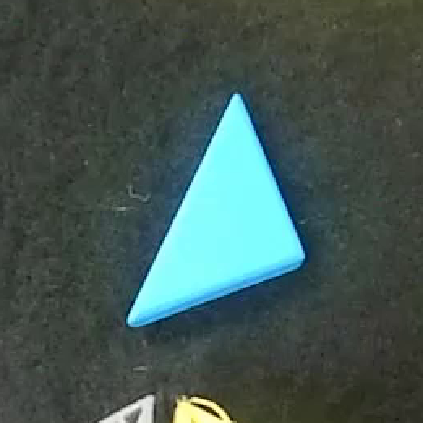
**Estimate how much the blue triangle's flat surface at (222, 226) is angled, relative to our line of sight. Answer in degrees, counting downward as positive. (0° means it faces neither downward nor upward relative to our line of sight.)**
-13

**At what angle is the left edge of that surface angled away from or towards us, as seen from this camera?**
Away from us by 3°.

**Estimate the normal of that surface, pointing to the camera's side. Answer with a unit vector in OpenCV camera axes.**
(-0.07, -0.24, -0.97)

